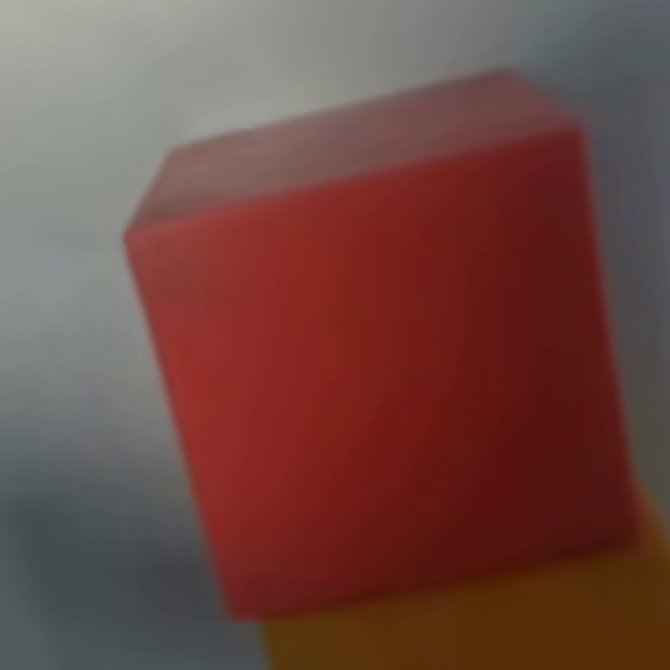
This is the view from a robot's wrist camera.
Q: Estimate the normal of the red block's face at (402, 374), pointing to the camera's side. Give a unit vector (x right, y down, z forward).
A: [0.05, 0.30, -0.95]
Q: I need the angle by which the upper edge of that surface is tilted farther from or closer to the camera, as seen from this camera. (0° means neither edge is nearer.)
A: closer by 19 deg
